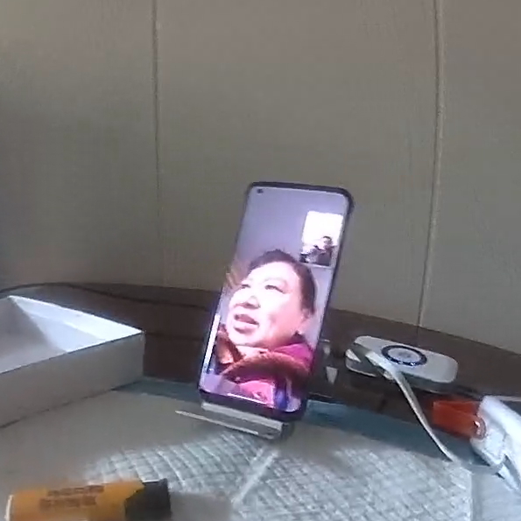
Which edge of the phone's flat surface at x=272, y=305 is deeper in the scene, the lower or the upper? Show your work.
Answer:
Normal (right, down, forward): (-0.37, -0.35, -0.86)
Result: The upper edge.
